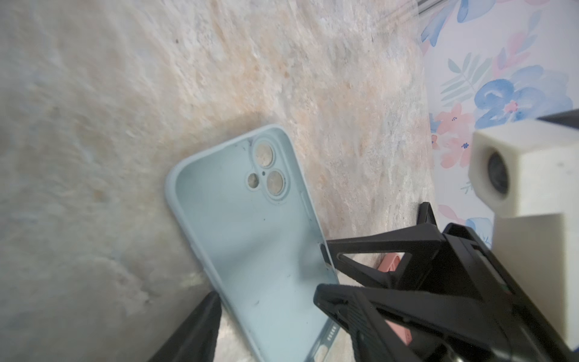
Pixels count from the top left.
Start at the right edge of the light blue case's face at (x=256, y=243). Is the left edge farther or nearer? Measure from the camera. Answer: nearer
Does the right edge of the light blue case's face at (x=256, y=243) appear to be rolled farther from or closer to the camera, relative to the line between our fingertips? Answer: farther from the camera
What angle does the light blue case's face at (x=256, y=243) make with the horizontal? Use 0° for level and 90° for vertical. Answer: 1 degree
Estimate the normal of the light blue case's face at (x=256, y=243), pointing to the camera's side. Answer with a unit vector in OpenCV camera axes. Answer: [0.71, -0.06, -0.70]
